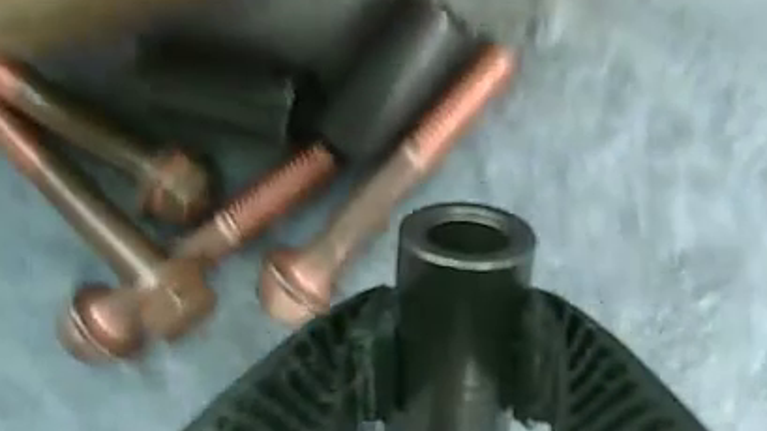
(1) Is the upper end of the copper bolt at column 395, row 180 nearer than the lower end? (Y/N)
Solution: Y
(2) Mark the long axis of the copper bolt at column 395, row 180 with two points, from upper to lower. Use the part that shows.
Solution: column 512, row 51 and column 271, row 316
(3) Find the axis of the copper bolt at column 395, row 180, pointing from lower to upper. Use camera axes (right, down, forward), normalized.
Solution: [0.64, -0.71, -0.28]
